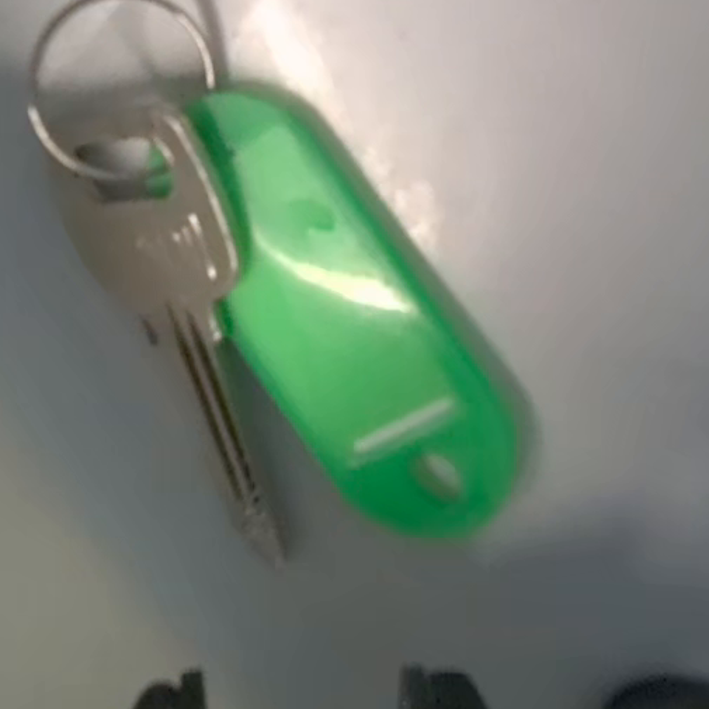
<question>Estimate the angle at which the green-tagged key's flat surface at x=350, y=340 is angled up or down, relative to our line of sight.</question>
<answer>down by 32 deg</answer>
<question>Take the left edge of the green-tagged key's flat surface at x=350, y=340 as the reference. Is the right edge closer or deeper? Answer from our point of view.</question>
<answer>closer</answer>
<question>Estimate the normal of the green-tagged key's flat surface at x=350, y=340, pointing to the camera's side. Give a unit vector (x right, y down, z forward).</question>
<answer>(-0.27, 0.52, -0.81)</answer>
